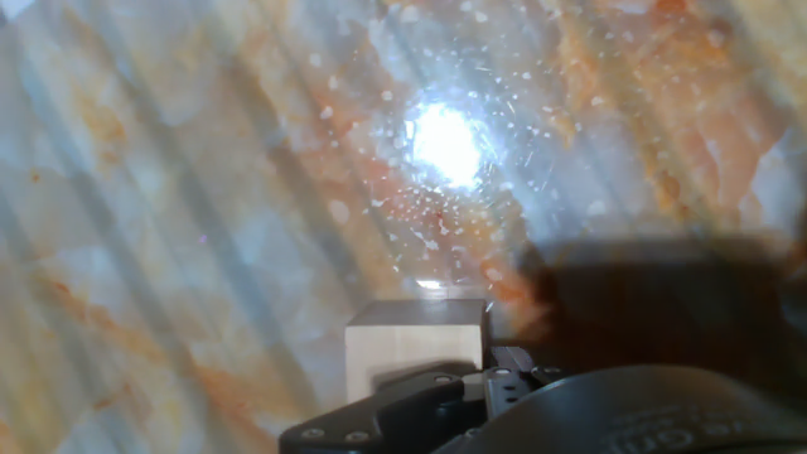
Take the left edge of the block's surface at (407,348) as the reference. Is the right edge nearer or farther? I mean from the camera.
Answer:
nearer
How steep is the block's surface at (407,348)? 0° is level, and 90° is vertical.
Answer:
4 degrees
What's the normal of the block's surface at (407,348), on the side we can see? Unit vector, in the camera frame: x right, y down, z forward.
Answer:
x=-0.15, y=-0.02, z=-0.99
